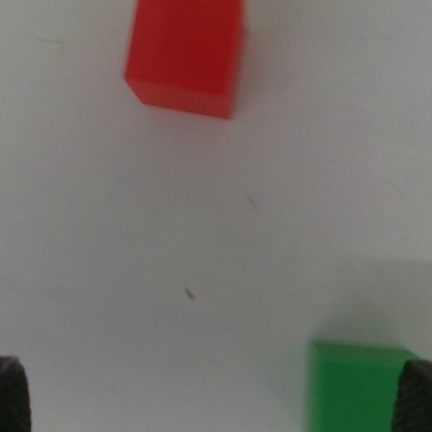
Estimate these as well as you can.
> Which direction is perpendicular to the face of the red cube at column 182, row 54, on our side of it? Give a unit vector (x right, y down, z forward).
[-0.08, 0.16, -0.98]
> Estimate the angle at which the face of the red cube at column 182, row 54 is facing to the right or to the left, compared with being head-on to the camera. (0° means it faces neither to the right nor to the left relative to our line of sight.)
left by 8°
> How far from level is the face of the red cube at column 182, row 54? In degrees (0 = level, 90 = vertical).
11°
